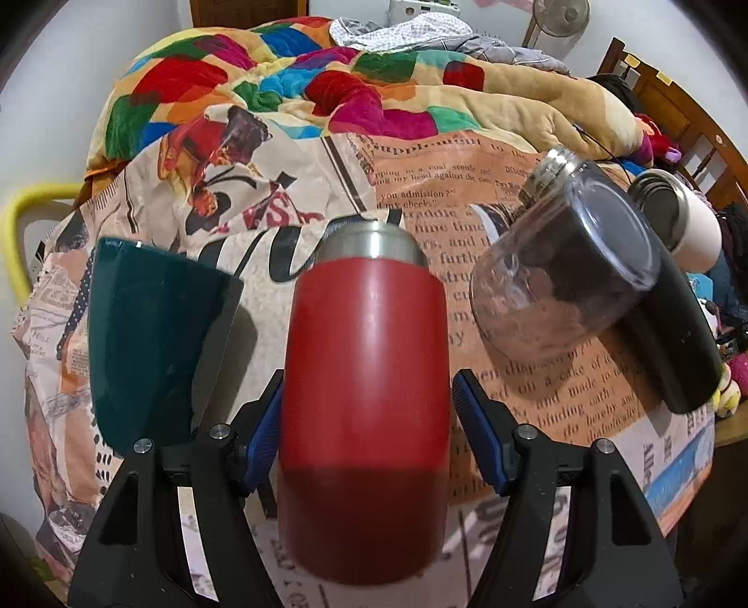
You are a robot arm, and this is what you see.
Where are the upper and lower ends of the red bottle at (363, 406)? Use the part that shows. (367, 221) and (361, 585)
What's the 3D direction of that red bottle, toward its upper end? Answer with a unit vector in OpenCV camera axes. (0.01, -0.94, 0.34)
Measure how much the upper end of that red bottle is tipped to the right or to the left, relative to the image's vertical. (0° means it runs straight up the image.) Right by 1°.
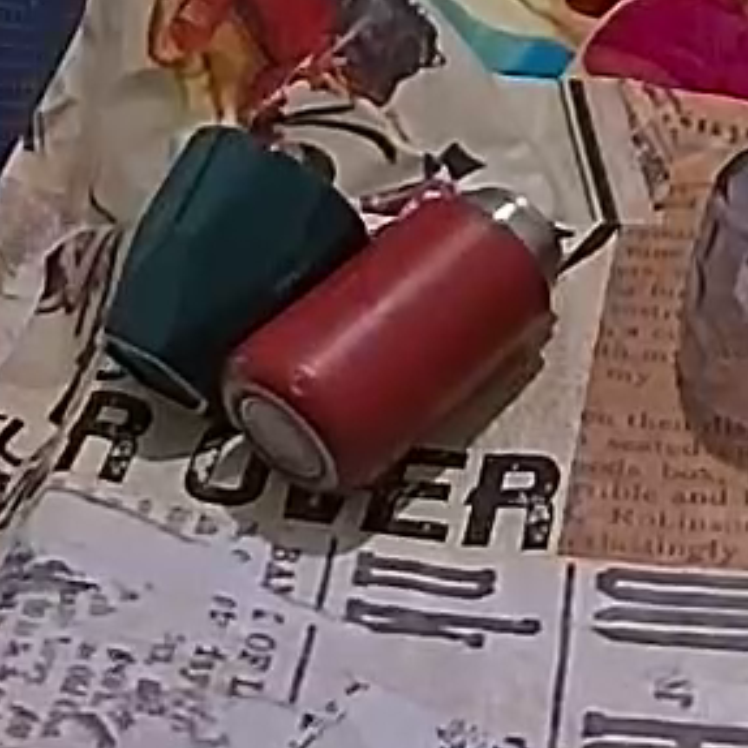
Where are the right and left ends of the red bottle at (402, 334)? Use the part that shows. (535, 204) and (267, 460)
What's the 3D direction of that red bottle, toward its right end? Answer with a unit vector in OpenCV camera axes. (0.62, -0.63, 0.47)
